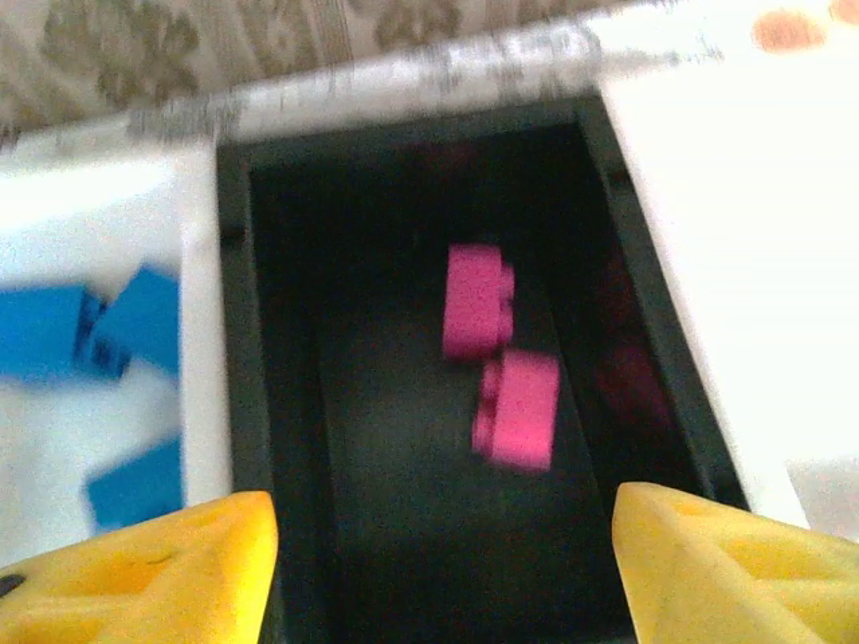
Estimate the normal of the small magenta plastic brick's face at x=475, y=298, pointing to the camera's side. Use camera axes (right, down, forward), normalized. [0.00, -0.32, -0.95]
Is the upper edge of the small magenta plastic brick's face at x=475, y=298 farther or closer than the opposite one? Farther.
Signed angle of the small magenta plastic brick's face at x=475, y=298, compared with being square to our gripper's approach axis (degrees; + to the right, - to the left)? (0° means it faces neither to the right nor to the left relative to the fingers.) 2
